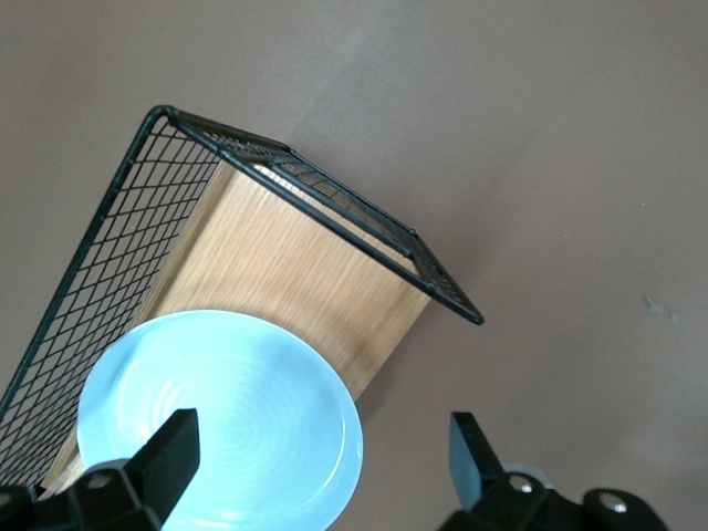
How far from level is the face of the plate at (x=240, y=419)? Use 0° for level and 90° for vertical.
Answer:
3 deg
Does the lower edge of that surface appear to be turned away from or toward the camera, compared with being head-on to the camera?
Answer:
away from the camera
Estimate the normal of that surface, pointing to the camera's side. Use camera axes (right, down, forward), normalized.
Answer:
[-0.04, 0.18, -0.98]
